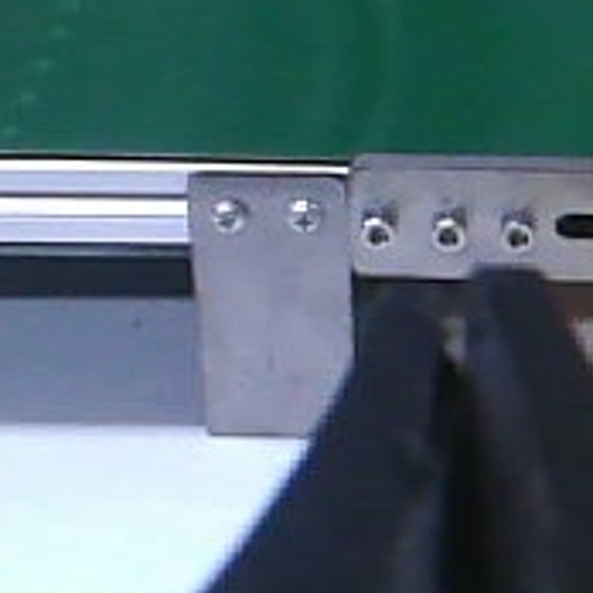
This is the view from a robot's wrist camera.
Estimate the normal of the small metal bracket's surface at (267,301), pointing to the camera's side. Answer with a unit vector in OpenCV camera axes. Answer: x=-0.11, y=0.62, z=-0.78
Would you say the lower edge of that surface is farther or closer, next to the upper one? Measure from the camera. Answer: Farther
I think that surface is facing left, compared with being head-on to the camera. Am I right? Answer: Yes
